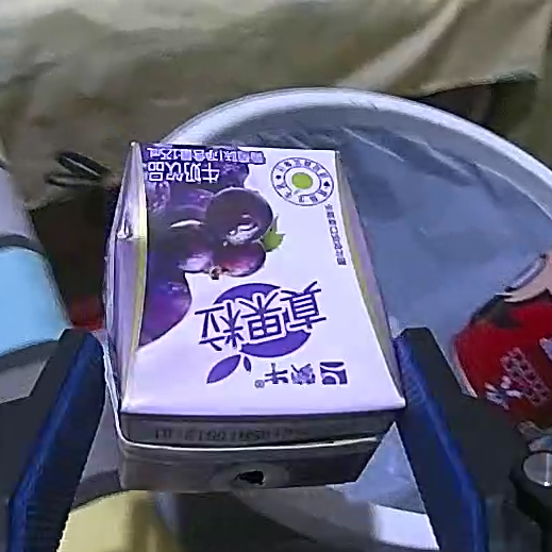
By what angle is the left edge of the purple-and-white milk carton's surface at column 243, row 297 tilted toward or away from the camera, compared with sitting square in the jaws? toward by 5°
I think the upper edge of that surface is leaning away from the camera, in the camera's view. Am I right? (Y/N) Y
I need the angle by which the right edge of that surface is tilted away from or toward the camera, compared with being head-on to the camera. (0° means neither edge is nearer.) away by 7°
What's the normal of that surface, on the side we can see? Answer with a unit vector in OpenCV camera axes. x=0.13, y=-0.63, z=-0.76
